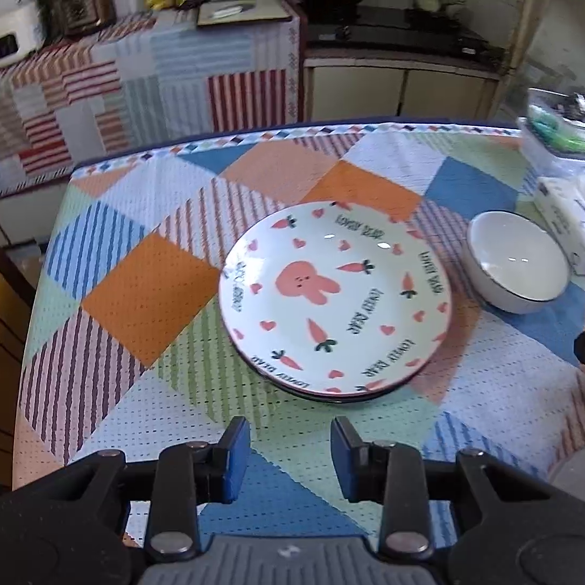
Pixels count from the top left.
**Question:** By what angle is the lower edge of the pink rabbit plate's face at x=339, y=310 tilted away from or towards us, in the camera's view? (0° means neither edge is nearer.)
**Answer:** Towards by 32 degrees

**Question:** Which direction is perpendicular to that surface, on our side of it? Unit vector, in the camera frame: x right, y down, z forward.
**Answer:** [-0.01, -0.57, -0.82]

